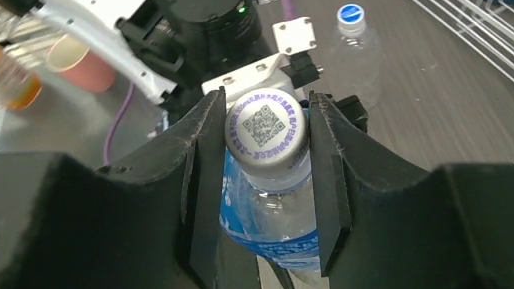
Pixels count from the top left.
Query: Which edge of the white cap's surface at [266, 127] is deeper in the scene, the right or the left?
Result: left
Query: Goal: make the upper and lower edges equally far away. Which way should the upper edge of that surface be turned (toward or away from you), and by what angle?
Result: turn it 18 degrees toward me
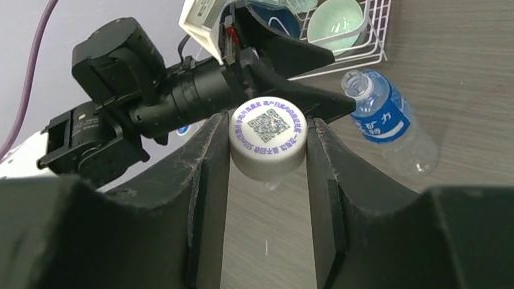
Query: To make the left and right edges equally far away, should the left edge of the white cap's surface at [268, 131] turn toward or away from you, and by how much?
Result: turn it 1 degree away from me
